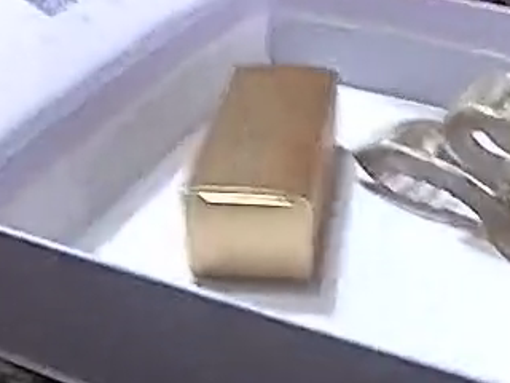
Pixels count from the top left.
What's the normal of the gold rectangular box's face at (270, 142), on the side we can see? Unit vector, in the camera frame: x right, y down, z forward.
x=0.00, y=-0.83, z=-0.56

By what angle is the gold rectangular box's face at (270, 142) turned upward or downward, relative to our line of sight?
59 deg upward

